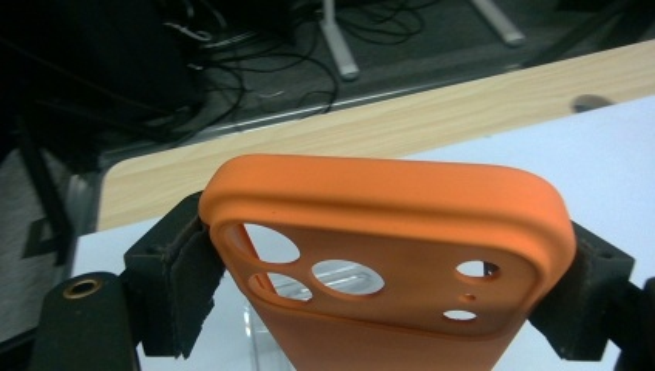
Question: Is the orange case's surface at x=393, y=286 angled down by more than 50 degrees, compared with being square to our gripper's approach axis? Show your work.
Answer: Normal (right, down, forward): (-0.20, 0.68, -0.70)
Fingers: (0.00, -0.32, 0.95)
Result: No

